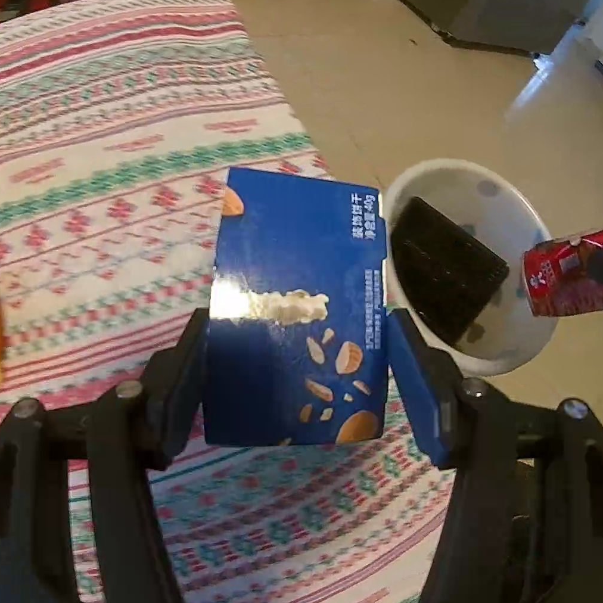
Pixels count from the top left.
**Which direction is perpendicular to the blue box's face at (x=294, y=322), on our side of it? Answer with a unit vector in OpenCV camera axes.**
(0.20, -0.12, -0.97)

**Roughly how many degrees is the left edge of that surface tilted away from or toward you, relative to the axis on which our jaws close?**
11° toward.

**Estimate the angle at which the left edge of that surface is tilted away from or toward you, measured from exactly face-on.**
11° toward.

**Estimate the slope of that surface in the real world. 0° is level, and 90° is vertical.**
10°.

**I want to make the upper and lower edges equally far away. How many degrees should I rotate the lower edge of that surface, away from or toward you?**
Turn it 4° away from me.

